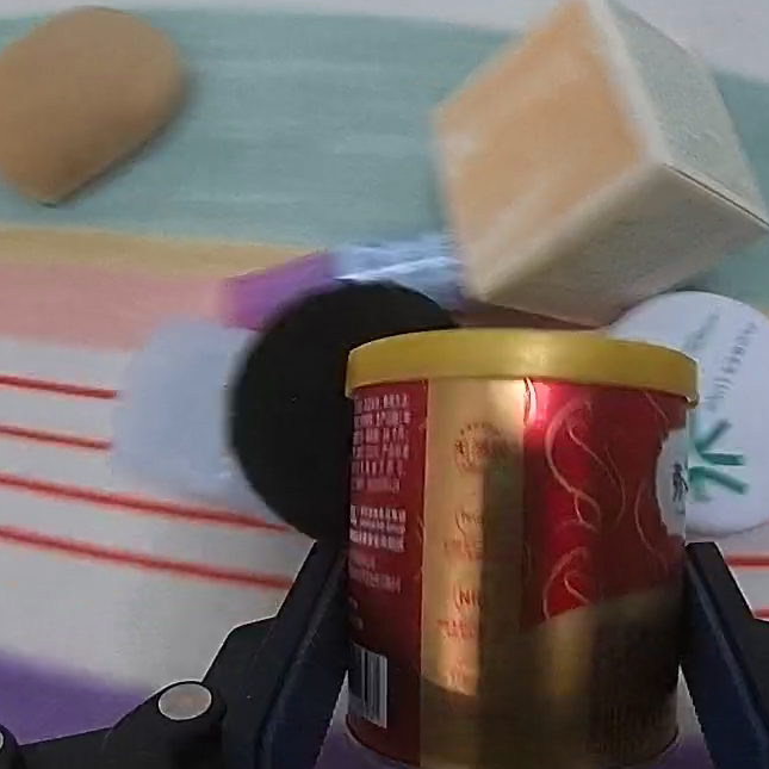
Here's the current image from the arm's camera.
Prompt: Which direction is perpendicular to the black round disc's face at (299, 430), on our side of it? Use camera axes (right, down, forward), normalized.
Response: x=-0.18, y=-0.07, z=-0.98

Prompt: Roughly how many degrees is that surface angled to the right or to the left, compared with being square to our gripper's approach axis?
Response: 2° to the left.

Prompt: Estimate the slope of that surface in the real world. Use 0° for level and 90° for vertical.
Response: 18°.

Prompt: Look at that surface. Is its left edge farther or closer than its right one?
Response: Farther.

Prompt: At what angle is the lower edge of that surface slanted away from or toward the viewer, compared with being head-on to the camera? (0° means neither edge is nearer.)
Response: 1° toward the viewer.

